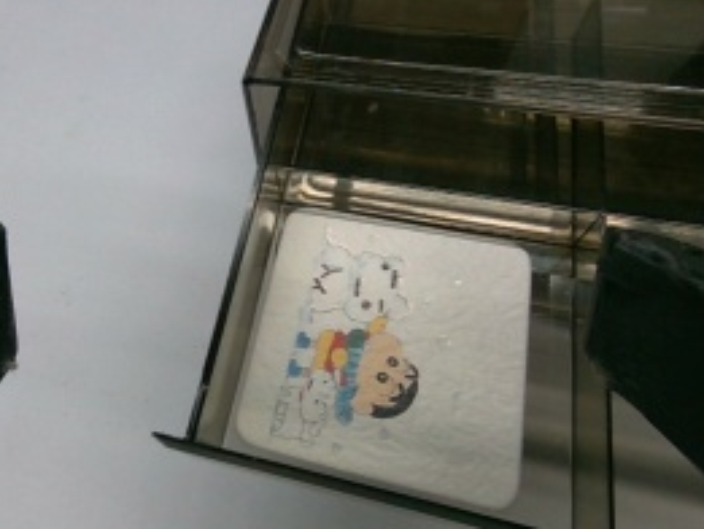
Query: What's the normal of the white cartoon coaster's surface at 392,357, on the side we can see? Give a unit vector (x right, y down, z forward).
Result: (0.03, -0.37, -0.93)
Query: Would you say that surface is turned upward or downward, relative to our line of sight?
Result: Up.
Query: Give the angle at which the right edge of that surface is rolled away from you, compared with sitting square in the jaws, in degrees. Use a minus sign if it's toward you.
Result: -8
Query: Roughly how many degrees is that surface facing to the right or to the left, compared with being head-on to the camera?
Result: 6 degrees right.
